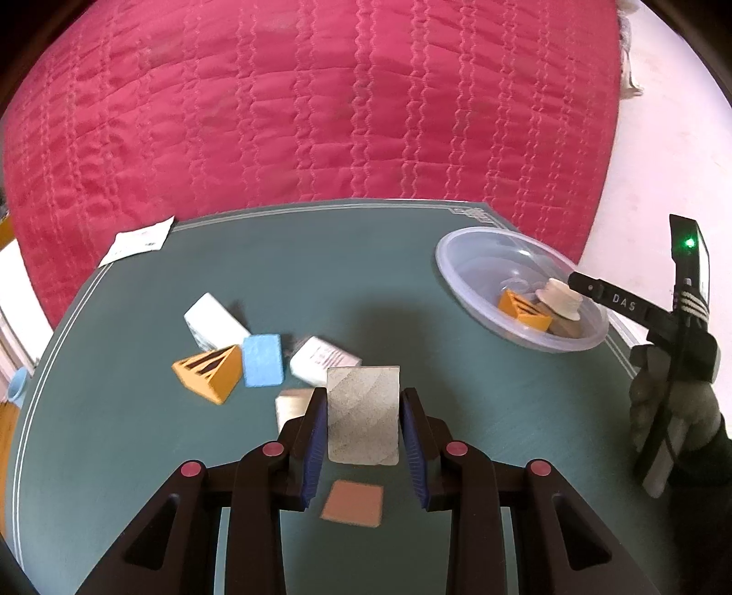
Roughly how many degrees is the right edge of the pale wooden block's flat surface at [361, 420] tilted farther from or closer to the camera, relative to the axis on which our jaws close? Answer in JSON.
{"direction": "closer", "degrees": 8}
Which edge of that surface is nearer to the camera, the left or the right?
right
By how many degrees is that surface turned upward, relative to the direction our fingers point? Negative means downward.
17
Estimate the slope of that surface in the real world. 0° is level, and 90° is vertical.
46°
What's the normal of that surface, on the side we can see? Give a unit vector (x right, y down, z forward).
(-0.13, -0.11, -0.99)
